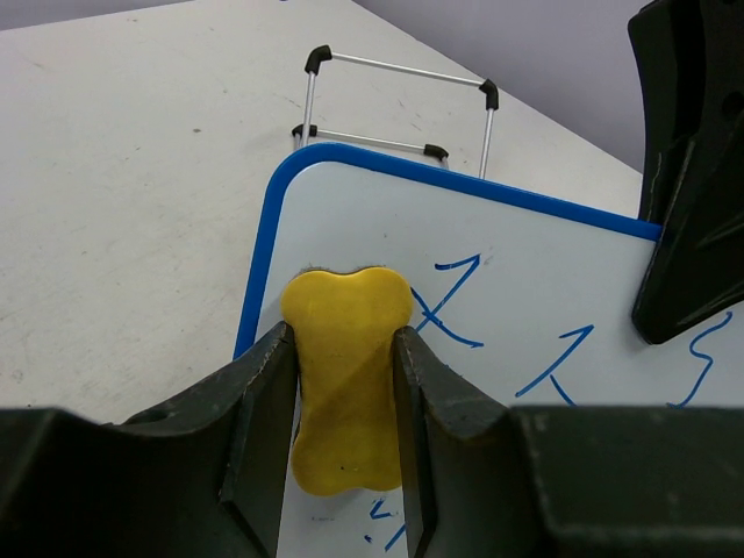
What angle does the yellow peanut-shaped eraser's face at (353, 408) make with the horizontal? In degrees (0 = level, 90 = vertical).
48 degrees
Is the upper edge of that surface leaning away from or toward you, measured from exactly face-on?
toward
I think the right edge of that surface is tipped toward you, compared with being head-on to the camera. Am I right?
no
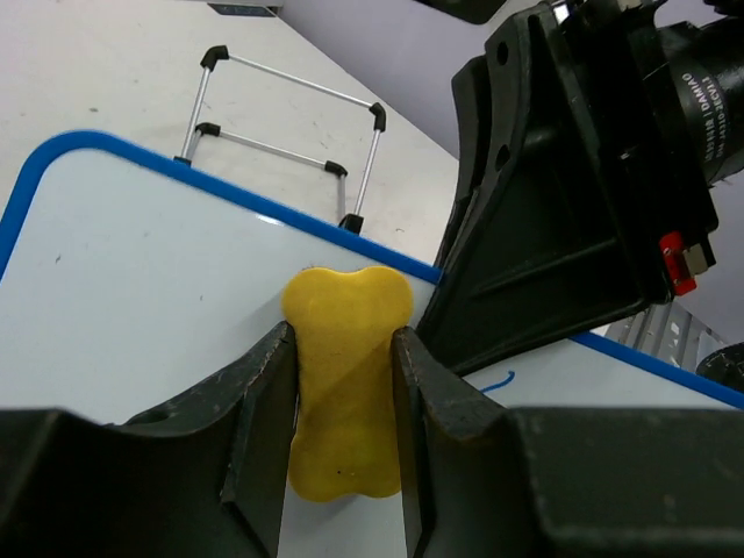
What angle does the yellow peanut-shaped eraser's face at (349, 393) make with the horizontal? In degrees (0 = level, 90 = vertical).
48 degrees
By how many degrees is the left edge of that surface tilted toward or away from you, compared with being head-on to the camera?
3 degrees toward
